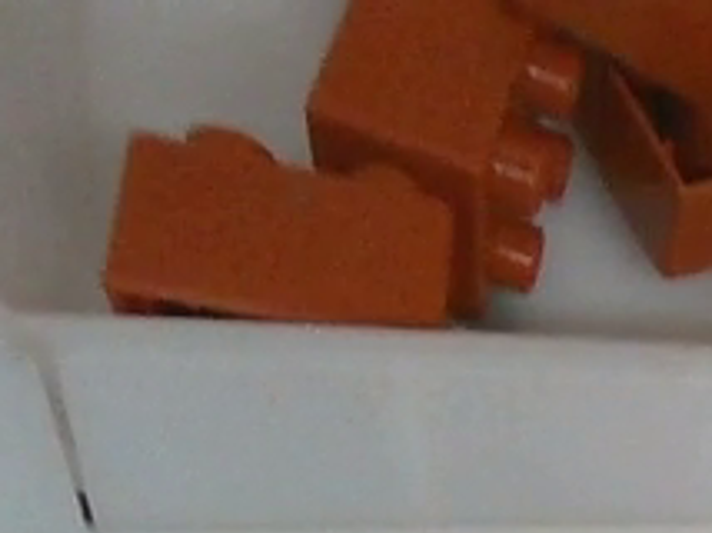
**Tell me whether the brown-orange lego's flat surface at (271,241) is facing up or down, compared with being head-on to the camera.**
Up

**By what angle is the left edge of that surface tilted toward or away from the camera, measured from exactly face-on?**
6° away

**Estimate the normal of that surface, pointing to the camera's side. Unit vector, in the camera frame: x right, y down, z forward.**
[-0.04, -0.59, -0.81]

